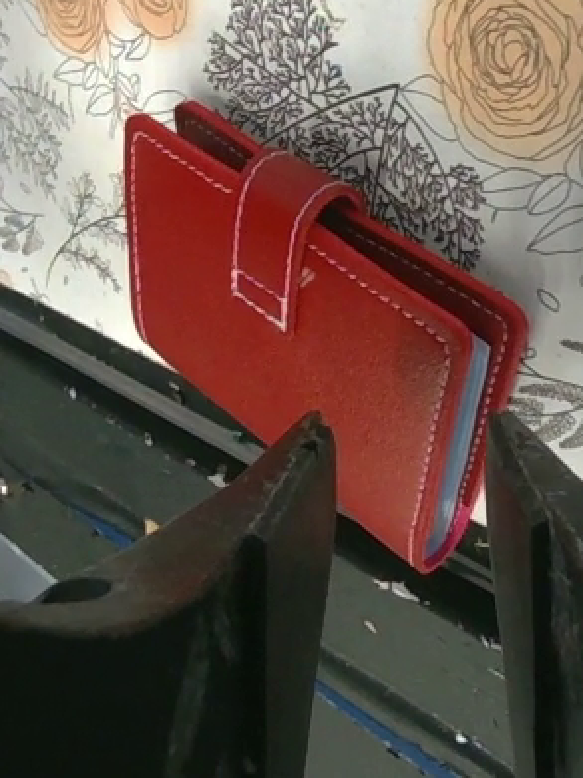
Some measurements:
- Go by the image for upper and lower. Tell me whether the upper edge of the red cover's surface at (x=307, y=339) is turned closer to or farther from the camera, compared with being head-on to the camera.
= Closer to the camera
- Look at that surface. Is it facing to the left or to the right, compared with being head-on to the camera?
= To the left
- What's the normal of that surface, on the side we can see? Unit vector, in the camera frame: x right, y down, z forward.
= [-0.74, 0.42, -0.53]
